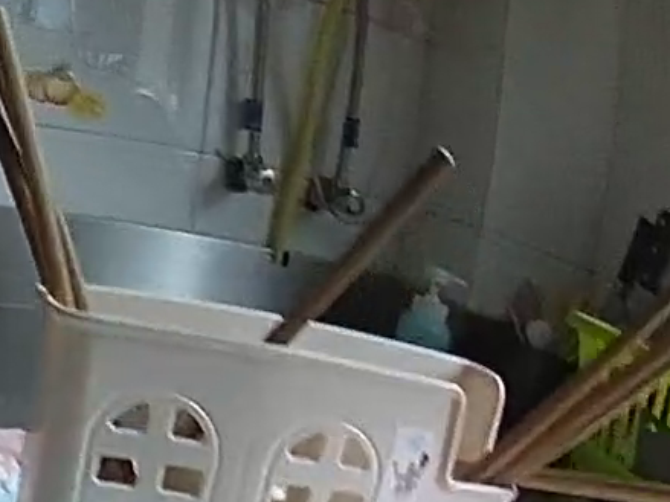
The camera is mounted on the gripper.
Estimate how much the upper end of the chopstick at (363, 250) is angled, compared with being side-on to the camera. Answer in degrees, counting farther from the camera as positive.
-10
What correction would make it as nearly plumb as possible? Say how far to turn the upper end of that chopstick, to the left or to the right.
Turn it to the left by 29°.
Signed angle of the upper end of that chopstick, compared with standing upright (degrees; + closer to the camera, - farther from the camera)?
7
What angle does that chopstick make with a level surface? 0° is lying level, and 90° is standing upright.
61°.
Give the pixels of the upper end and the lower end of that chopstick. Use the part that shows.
(450, 154) and (274, 348)
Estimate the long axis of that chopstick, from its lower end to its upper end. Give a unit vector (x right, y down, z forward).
(0.66, -0.73, -0.18)
